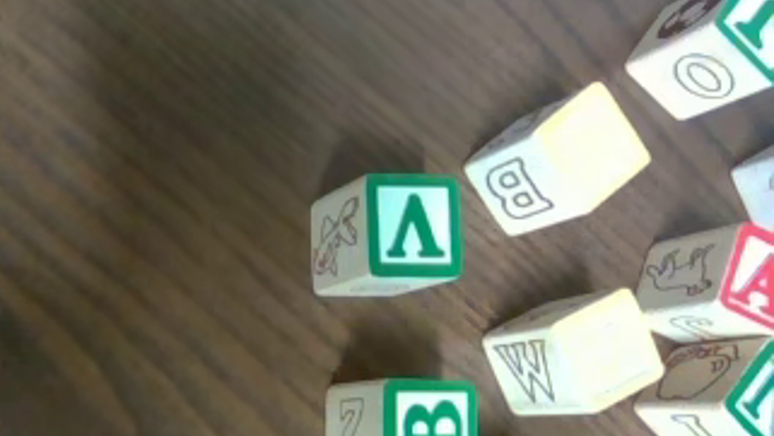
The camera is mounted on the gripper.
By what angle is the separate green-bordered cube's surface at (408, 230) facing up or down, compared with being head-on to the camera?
15 degrees up
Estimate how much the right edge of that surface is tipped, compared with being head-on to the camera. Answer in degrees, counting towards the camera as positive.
-35
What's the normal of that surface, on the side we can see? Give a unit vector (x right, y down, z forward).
x=0.54, y=-0.23, z=-0.81
